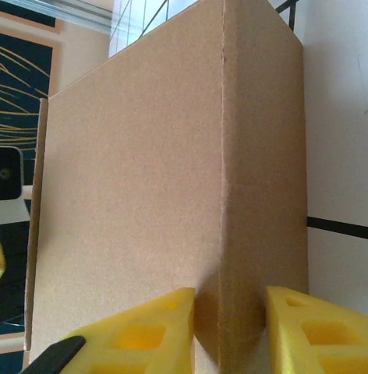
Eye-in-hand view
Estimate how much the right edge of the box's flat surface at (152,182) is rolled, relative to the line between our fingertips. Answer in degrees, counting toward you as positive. 40
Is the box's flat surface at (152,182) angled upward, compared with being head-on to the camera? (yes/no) yes
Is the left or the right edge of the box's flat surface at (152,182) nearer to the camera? the right edge
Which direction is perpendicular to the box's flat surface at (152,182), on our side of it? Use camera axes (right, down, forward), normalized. x=-0.75, y=-0.10, z=-0.65
